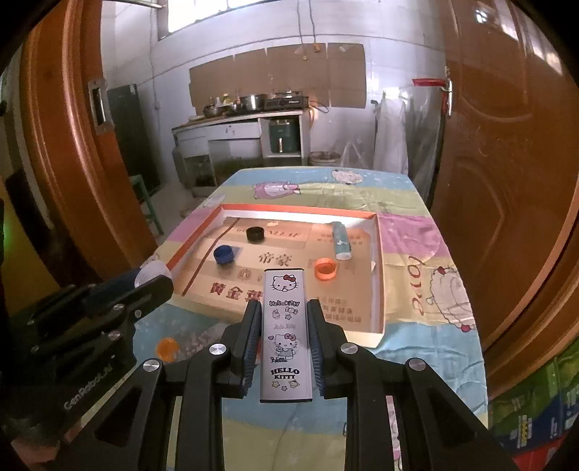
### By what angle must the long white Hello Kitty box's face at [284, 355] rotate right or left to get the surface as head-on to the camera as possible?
Turn it 2° right.

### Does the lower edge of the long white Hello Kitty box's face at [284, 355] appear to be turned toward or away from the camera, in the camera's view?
Toward.

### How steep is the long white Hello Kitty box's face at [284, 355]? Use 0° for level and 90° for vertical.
9°.

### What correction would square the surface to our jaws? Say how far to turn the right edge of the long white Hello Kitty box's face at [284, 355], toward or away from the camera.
Turn it 2° away from the camera.

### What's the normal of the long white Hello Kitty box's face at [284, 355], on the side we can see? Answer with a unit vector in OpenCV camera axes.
(-0.03, -0.71, -0.70)

